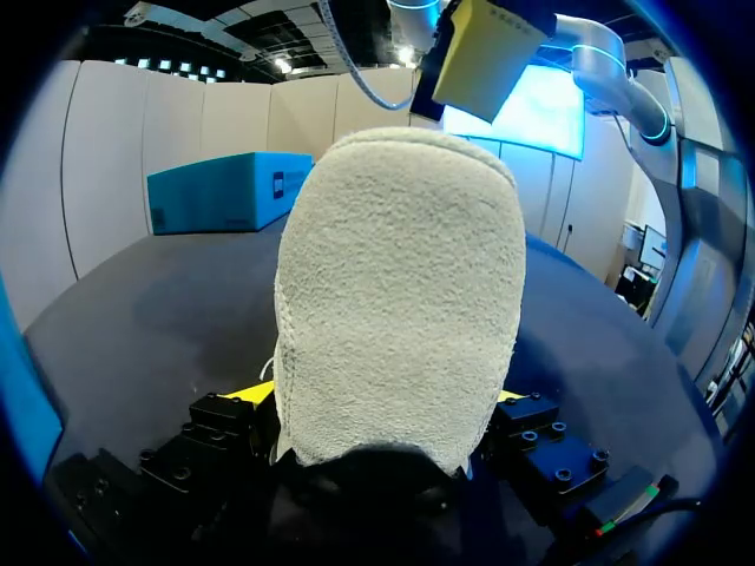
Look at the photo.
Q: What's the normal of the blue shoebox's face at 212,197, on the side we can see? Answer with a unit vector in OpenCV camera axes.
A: (-0.01, 0.49, -0.87)
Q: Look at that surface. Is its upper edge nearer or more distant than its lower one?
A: nearer
